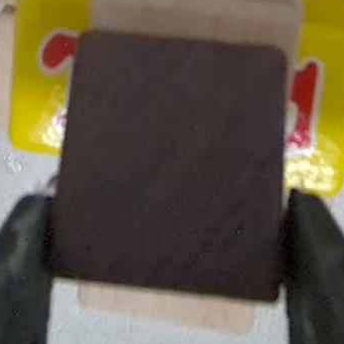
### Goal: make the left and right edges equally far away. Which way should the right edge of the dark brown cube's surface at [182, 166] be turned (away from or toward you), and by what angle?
0°

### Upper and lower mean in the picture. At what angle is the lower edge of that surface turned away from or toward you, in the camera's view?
3° away

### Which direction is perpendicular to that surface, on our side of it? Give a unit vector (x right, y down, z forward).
x=-0.01, y=0.05, z=-1.00

